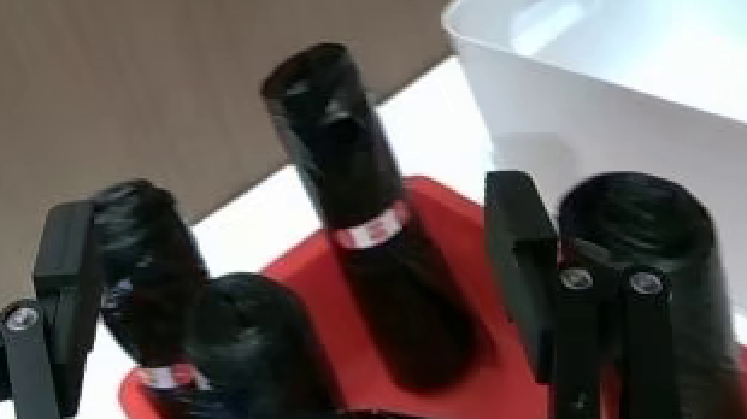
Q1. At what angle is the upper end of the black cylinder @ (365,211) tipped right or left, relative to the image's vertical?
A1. 23° left.

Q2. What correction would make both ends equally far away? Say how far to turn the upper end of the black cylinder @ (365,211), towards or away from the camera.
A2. Turn it 31° away from the camera.

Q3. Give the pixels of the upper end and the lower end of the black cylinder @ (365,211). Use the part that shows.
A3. (298,52) and (439,387)

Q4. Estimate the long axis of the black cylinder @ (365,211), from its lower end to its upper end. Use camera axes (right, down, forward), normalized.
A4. (-0.34, -0.80, -0.50)

